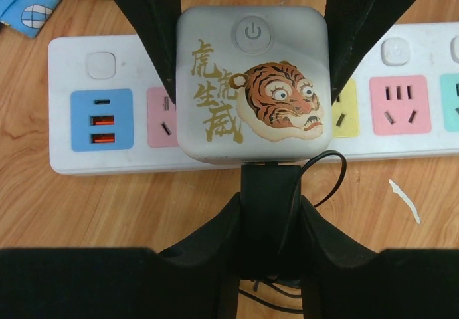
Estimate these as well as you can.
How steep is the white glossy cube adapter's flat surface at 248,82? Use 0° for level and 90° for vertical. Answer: 3 degrees
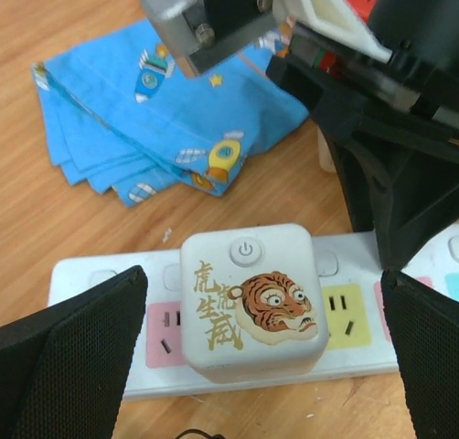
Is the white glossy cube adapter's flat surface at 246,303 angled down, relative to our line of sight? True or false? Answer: false
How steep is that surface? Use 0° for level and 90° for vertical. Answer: 1 degree
